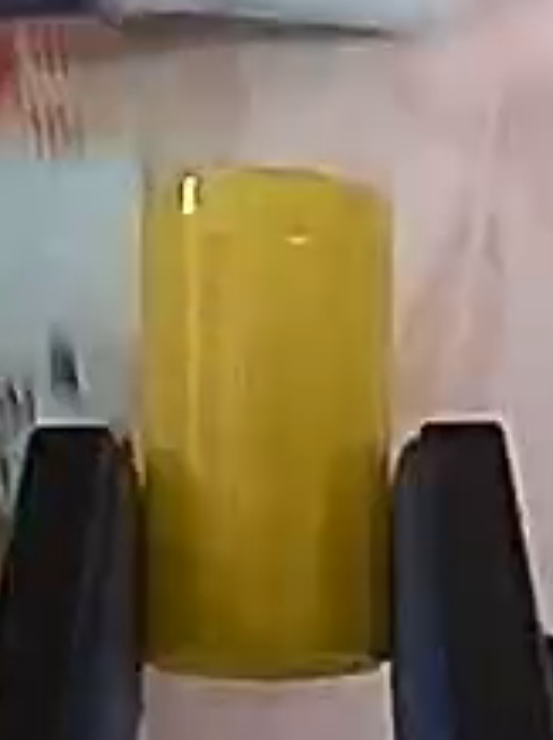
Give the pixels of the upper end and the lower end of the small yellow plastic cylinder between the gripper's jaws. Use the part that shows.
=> column 261, row 164 and column 266, row 684
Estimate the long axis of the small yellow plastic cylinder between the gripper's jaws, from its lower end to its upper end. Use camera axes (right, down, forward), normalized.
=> [-0.01, -0.98, 0.18]
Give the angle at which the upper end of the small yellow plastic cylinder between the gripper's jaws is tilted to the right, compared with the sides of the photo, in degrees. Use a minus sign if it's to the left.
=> -1
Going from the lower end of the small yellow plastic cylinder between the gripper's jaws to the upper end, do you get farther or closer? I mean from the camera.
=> farther
